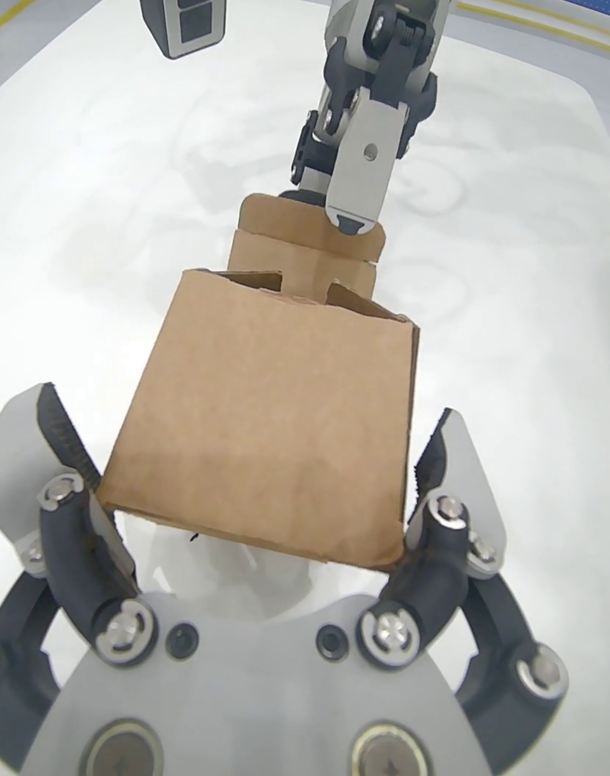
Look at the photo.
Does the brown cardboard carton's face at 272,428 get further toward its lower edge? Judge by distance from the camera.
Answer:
No.
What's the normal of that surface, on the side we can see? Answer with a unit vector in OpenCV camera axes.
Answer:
x=0.18, y=-0.44, z=-0.88
